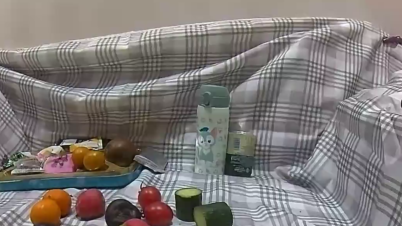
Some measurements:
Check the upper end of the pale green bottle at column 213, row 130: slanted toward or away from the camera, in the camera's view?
toward the camera
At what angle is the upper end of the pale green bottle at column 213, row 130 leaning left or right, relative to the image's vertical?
6° right
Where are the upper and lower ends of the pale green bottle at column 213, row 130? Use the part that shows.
column 217, row 85 and column 208, row 175
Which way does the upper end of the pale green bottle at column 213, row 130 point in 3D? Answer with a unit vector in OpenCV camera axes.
(0.09, -0.99, -0.14)
